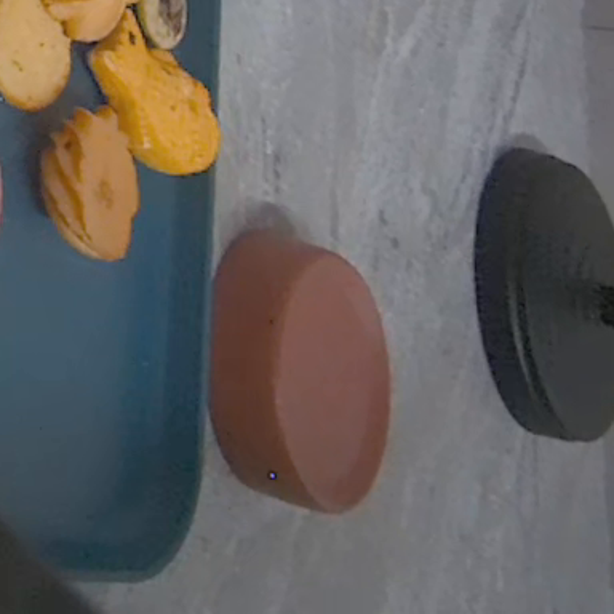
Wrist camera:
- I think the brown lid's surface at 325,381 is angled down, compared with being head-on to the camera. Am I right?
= yes
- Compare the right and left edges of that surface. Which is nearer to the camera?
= left
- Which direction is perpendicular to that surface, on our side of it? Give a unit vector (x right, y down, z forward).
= x=0.92, y=0.16, z=-0.36
